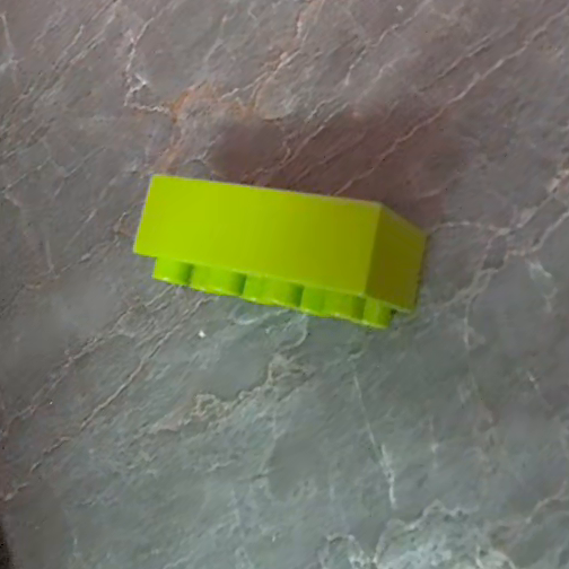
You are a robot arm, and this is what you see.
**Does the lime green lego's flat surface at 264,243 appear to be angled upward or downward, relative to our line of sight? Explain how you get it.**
Normal (right, down, forward): x=-0.48, y=-0.15, z=-0.86
Result: Up

